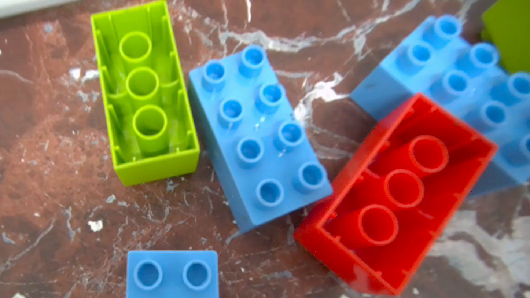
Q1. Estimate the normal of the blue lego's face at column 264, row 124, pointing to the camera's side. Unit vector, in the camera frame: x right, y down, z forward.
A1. x=0.30, y=-0.42, z=-0.85

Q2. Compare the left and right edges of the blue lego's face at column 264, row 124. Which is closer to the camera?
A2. Left

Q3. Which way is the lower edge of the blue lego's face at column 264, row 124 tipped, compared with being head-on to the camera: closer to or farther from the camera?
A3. Closer

